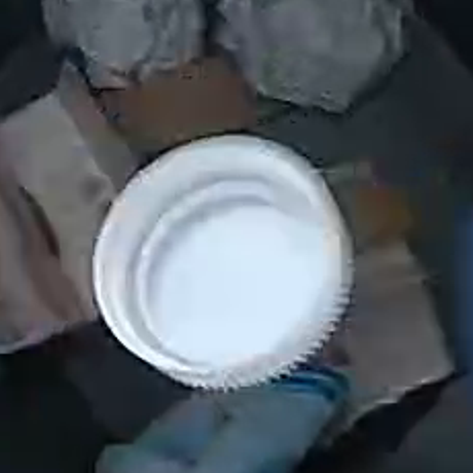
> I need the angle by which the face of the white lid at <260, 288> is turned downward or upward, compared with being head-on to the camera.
Upward by 32°
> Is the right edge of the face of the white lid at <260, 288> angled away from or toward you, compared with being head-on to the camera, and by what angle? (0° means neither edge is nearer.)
Away from me by 3°
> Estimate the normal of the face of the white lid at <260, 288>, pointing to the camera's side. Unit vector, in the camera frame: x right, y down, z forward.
x=0.03, y=-0.56, z=-0.83
